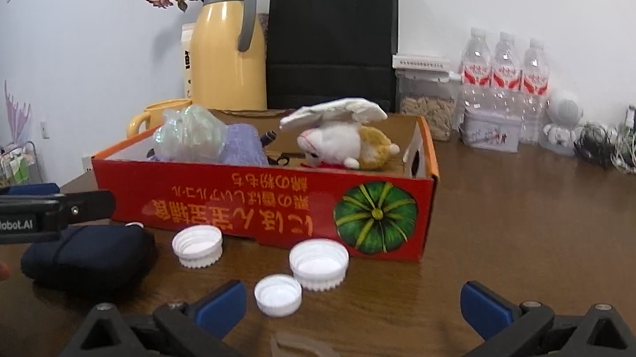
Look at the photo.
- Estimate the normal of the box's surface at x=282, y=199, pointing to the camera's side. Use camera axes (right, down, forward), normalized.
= (-0.24, 0.41, -0.88)
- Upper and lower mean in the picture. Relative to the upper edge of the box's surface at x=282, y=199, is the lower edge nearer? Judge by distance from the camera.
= No
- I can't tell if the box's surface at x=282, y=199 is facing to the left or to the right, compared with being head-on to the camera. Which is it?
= Left
